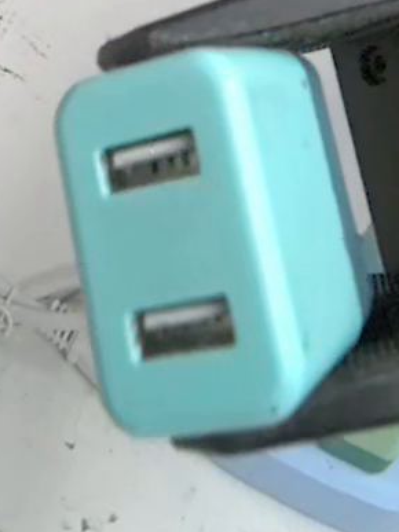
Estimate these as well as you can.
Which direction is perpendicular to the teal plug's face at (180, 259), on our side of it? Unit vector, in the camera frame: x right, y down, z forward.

(-0.28, 0.23, -0.93)

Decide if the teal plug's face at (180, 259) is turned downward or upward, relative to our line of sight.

downward

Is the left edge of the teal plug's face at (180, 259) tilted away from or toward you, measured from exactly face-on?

away from me

